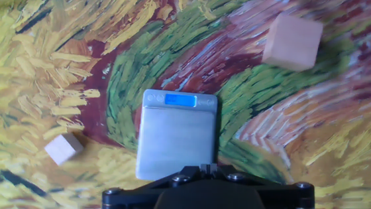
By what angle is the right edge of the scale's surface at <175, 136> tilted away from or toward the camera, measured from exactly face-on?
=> toward by 7°
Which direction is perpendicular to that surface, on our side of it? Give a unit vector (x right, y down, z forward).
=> x=-0.09, y=-0.04, z=-1.00
